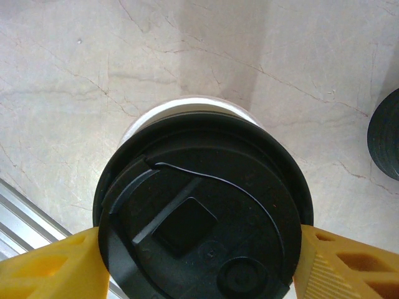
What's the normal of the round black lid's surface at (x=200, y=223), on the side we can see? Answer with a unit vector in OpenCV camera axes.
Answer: (-0.03, 0.15, -0.99)
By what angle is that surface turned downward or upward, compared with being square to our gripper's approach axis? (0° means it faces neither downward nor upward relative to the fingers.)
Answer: 18 degrees upward.
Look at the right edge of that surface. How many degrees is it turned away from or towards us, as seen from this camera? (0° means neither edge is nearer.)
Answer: 2 degrees towards us.
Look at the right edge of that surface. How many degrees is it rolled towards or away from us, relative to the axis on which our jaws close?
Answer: 2 degrees towards us.
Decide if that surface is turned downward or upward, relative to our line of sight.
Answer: Downward.
